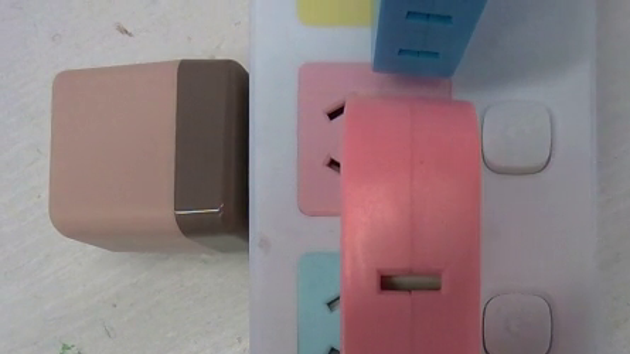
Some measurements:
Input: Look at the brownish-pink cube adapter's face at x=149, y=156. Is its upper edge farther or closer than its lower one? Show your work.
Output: Normal (right, down, forward): x=-0.33, y=-0.29, z=-0.90
Result: Farther.
